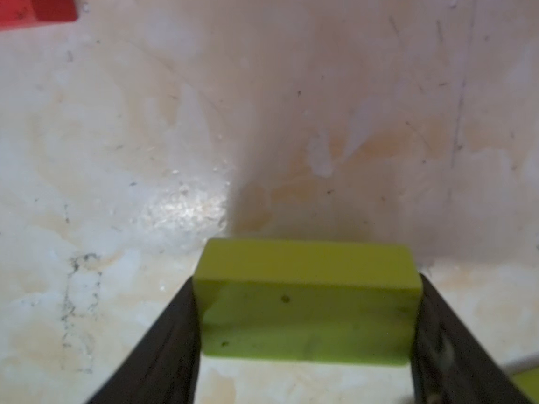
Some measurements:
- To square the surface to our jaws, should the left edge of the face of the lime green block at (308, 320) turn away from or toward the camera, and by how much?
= Turn it 1 degree toward the camera.
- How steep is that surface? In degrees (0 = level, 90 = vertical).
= 2 degrees.
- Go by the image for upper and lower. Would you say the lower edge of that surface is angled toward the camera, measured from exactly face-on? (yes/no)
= No.
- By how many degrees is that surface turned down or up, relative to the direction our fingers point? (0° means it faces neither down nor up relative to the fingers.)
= 9 degrees up.
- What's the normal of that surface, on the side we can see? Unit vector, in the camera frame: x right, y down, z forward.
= [-0.10, 0.51, -0.85]
